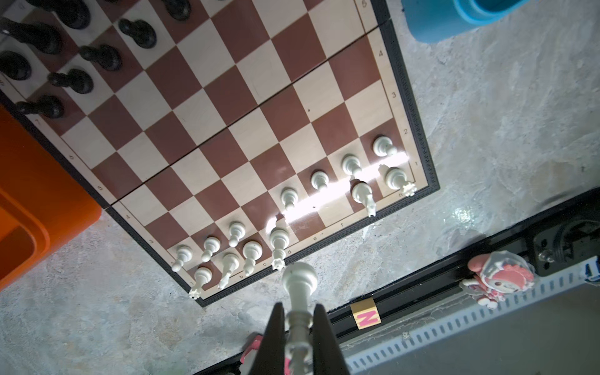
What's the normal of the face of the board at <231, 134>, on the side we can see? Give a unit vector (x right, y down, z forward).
(0.05, 0.37, -0.93)
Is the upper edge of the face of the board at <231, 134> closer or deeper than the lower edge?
Closer.
